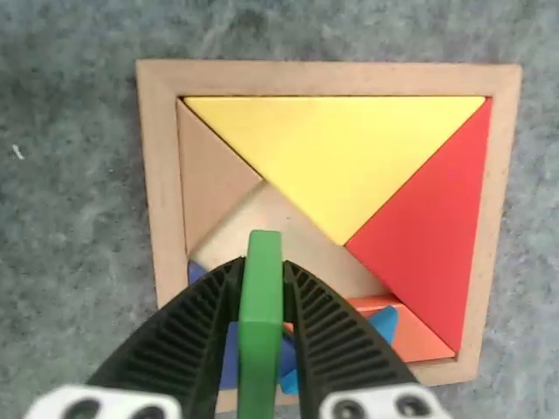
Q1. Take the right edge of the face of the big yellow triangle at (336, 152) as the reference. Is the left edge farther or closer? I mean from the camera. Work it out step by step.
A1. Normal (right, down, forward): (0.14, 0.24, -0.96)
Result: Closer.

